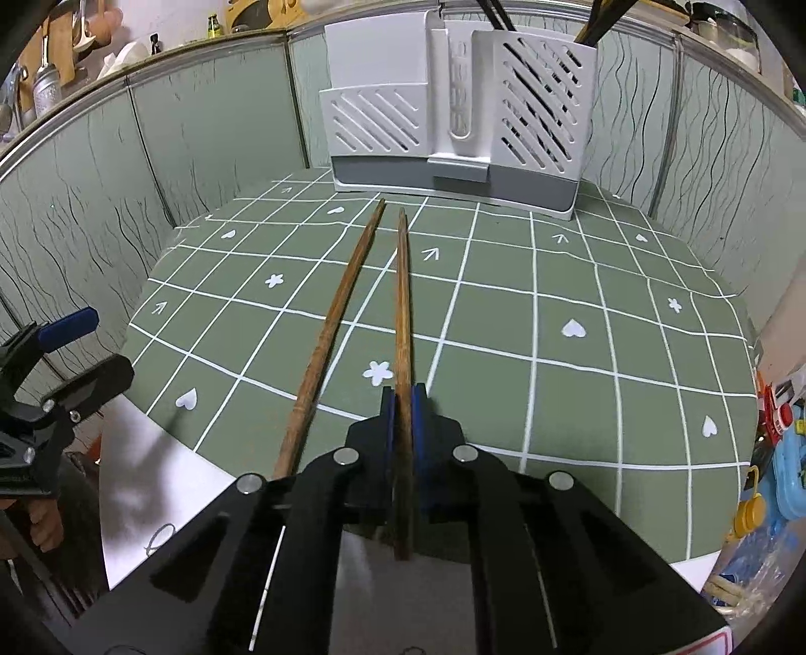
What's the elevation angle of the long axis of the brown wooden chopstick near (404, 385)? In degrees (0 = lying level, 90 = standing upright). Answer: 1 degree
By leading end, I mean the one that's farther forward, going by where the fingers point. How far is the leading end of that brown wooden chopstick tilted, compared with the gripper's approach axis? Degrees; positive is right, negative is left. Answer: 0
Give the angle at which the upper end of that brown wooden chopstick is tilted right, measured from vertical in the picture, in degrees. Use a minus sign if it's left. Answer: 0
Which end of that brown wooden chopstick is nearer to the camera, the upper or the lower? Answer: lower
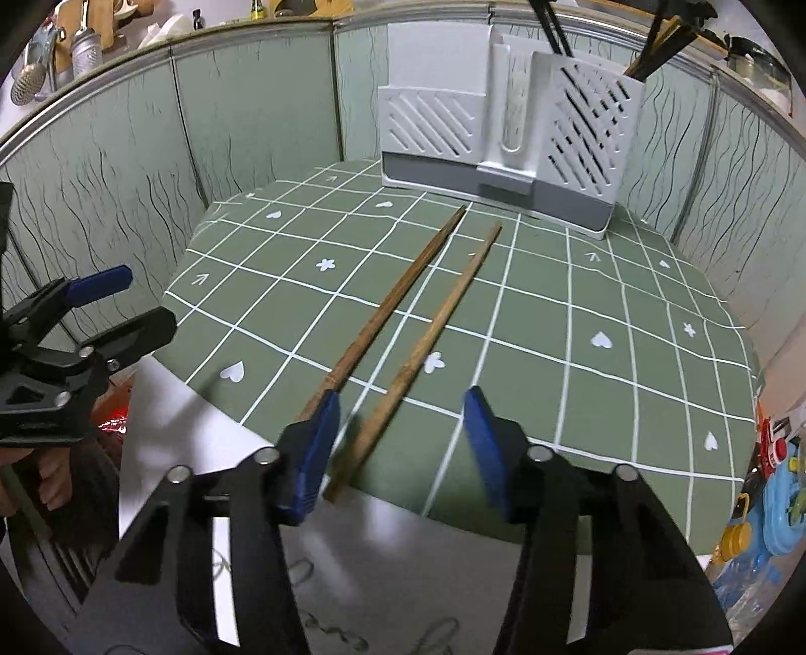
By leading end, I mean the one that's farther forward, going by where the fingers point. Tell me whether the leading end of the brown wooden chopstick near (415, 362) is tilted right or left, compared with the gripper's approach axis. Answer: right
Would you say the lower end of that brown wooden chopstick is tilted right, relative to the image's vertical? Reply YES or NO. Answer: NO
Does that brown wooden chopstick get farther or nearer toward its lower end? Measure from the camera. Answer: nearer
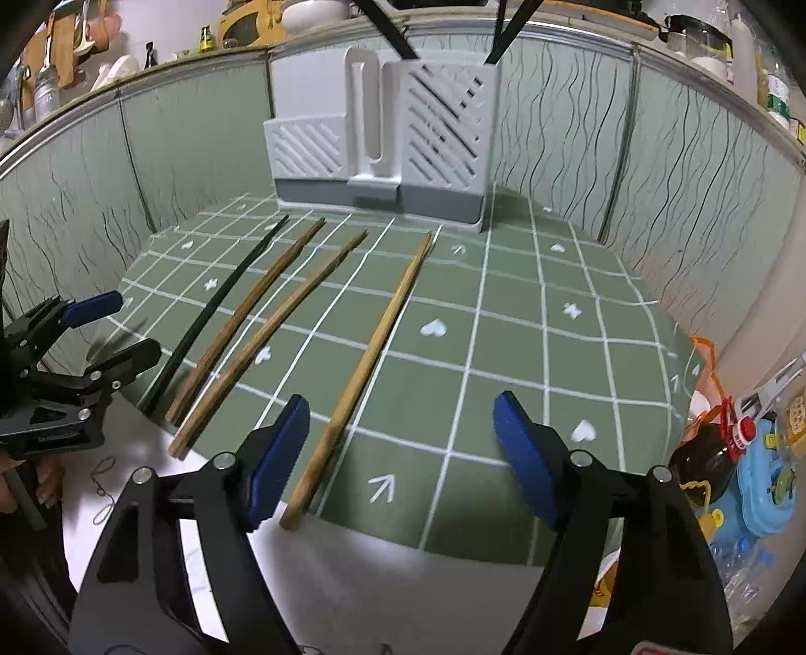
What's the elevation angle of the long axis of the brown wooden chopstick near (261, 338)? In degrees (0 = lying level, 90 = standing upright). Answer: 0 degrees
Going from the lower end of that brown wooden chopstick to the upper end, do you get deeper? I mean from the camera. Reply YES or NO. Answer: YES
